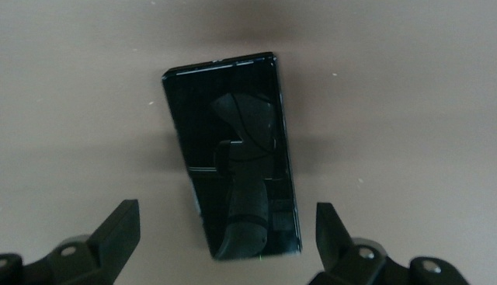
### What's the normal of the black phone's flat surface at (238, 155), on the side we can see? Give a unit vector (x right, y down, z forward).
[0.00, 0.48, -0.88]

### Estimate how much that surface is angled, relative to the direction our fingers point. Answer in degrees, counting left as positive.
0

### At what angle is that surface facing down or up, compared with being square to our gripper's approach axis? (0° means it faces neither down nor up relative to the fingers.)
14 deg down

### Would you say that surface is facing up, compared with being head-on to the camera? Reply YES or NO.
NO

